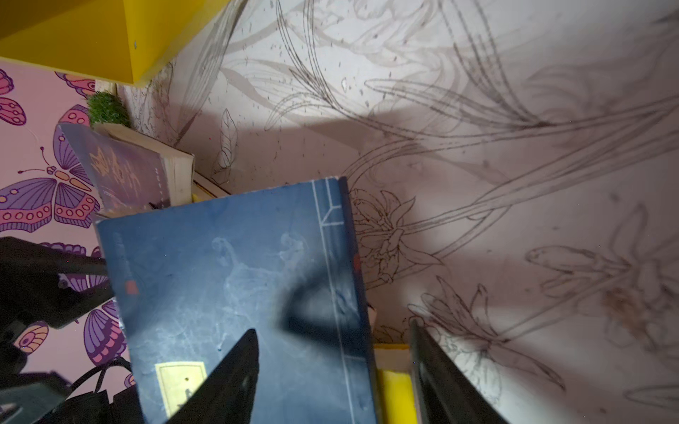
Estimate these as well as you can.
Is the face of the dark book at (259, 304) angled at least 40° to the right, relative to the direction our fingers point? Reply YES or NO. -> NO
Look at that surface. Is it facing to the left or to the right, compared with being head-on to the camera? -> to the left
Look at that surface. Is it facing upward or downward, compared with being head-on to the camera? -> downward
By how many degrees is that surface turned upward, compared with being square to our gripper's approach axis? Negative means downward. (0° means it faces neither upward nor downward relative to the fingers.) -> 19
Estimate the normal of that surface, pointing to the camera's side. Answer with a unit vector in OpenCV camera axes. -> x=-0.29, y=0.14, z=-0.95
